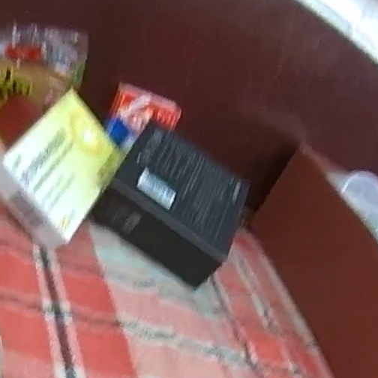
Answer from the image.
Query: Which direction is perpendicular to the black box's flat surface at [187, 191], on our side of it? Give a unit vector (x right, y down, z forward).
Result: (0.53, -0.60, -0.60)
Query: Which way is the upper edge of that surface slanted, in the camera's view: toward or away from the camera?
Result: away
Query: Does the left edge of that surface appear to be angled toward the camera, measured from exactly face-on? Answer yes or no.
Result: yes
